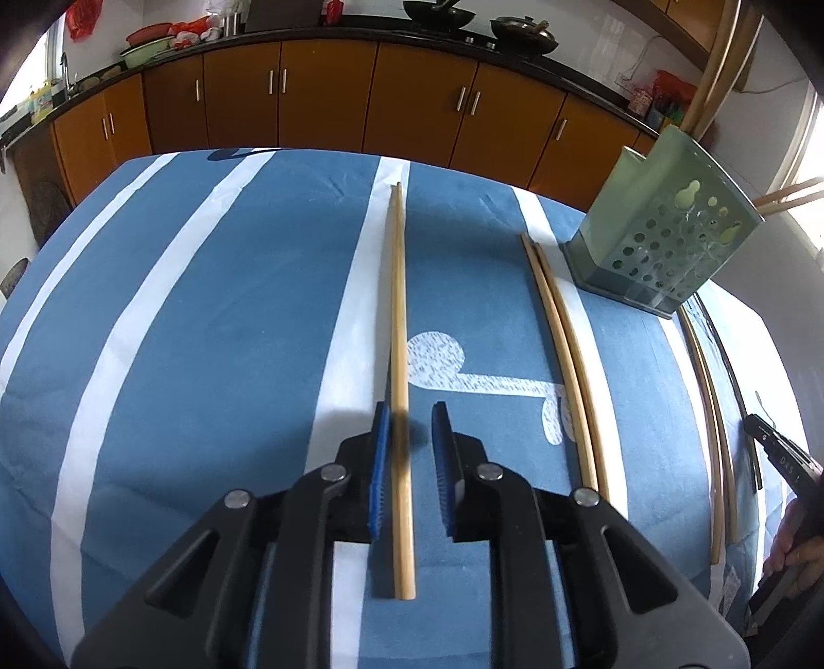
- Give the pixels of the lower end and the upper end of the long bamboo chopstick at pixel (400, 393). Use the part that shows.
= (405, 599) and (398, 182)
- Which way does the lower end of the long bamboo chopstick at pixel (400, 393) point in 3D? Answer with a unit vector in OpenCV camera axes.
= x=0.03, y=0.81, z=-0.59
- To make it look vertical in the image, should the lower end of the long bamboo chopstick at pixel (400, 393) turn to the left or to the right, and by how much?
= Turn it to the left by 1 degree.
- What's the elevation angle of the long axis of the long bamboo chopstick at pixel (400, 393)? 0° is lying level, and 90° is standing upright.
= 1 degree.
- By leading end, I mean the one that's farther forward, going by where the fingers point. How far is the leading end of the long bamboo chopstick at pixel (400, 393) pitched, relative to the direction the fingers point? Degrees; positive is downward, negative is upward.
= -39
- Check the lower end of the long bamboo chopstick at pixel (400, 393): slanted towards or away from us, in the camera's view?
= Towards us.
